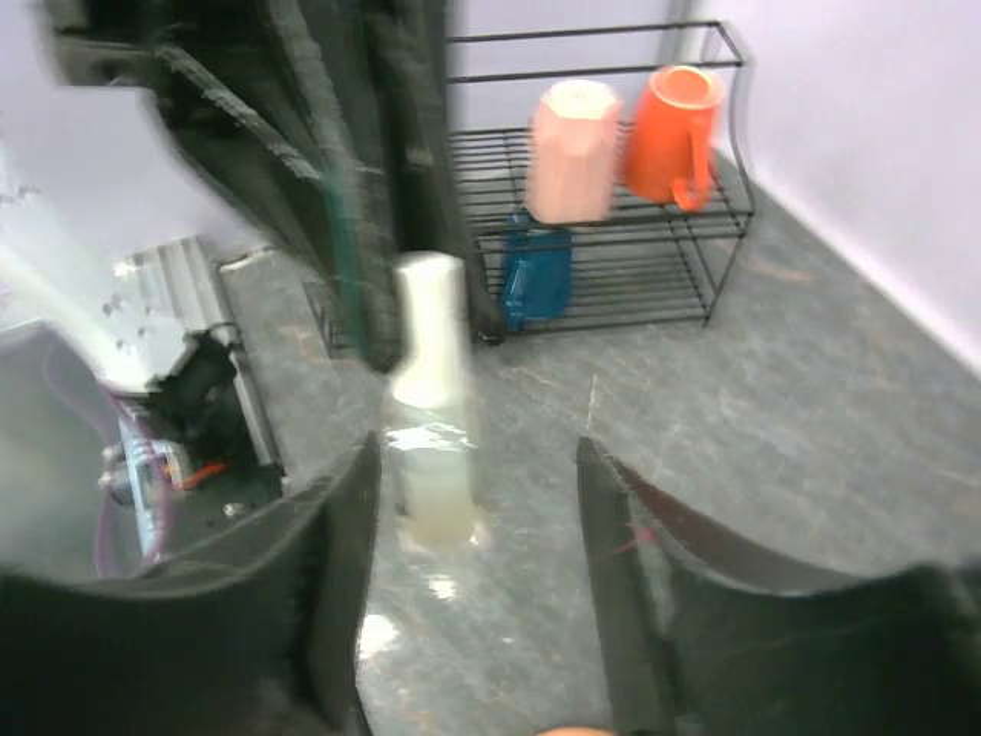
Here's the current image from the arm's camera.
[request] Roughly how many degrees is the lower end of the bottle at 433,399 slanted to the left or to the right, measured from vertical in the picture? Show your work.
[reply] Ends: lower 432,548; upper 434,253
Result: 0°.
